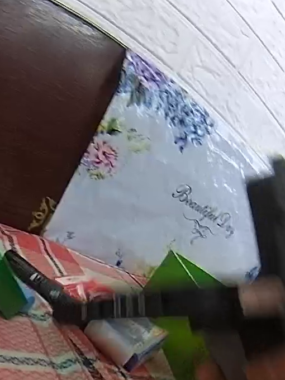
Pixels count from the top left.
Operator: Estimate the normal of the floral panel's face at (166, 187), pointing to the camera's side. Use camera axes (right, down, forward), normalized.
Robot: x=0.56, y=0.39, z=-0.73
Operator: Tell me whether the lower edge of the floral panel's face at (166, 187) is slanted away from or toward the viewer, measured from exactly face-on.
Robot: away
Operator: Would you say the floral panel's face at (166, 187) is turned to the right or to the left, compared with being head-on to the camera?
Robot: right
